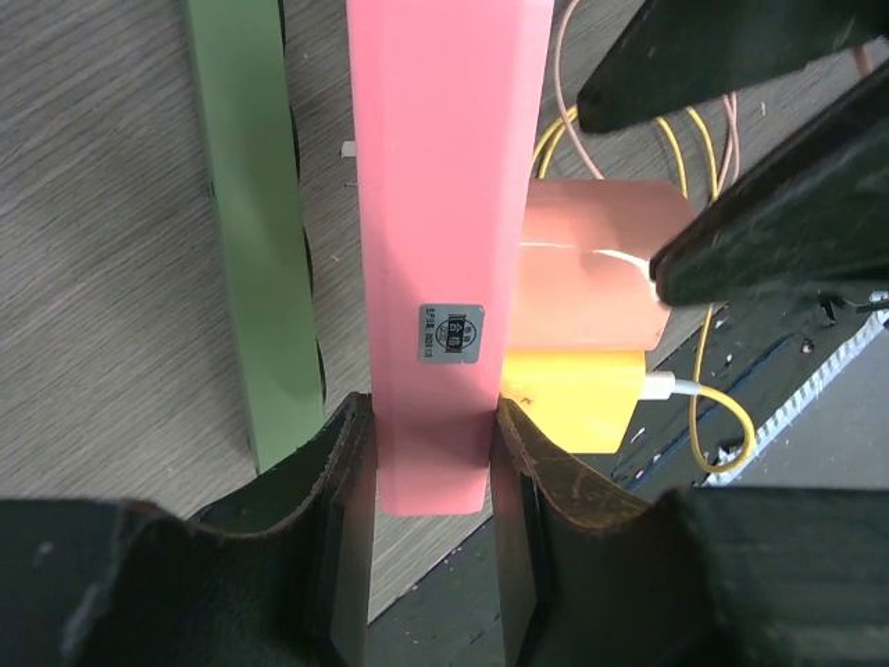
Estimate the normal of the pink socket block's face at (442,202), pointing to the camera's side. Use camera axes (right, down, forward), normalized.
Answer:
[0.05, 0.63, -0.77]
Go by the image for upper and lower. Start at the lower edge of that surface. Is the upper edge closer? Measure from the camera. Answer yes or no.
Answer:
yes
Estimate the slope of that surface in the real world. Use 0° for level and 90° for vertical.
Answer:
32°
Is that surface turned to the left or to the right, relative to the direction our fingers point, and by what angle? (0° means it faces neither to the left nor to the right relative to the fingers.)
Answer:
right by 3°
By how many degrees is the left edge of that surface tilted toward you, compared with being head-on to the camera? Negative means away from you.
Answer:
3
